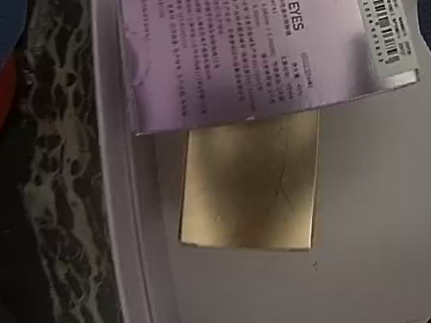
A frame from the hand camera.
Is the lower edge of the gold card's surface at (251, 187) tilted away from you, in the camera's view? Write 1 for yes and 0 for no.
1

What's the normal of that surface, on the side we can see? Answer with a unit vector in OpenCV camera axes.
(-0.10, 0.12, -0.99)

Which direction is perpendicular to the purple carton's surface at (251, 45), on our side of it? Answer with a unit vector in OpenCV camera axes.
(-0.08, 0.13, -0.99)

